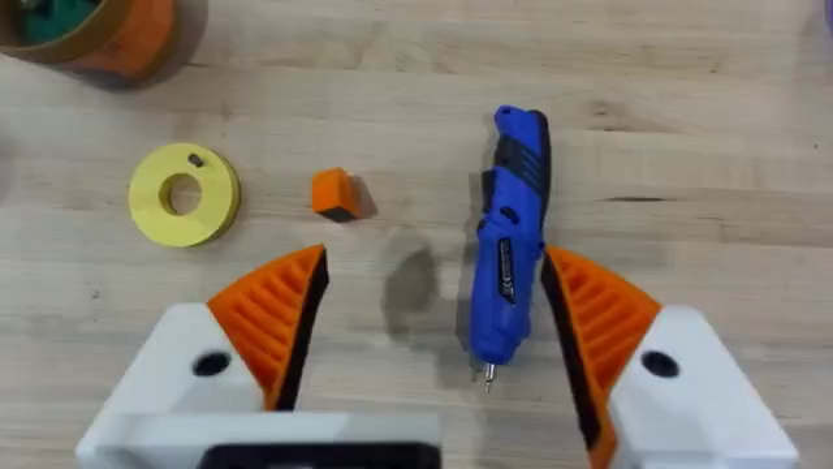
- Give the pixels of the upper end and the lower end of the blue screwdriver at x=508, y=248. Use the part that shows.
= x=526, y=107 and x=489, y=391
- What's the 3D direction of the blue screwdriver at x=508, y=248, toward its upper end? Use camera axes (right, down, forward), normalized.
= x=0.15, y=-0.99, z=0.08
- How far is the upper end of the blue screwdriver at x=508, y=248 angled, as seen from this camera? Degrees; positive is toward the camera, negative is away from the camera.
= -5
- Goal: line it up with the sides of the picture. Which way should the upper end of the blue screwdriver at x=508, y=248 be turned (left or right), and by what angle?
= turn it left by 7°
